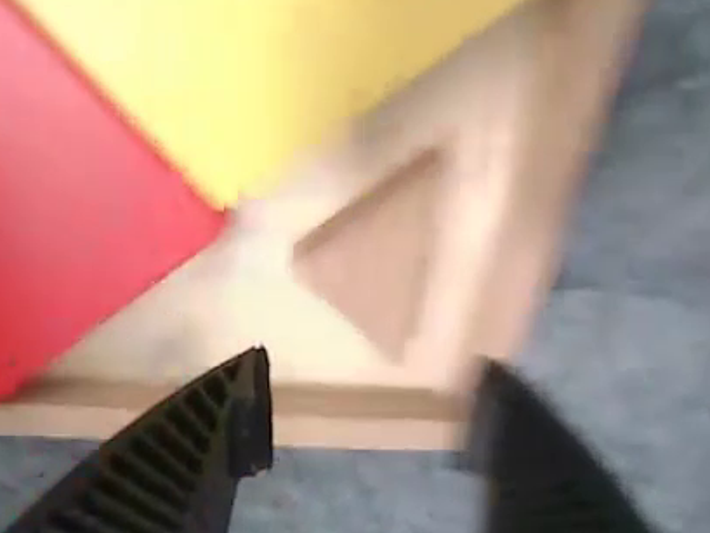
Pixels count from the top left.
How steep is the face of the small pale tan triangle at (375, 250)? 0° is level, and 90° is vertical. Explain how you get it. Normal (right, down, forward): (-0.03, 0.49, -0.87)
Up: (0.05, 0.56, -0.83)
Result: 6 degrees
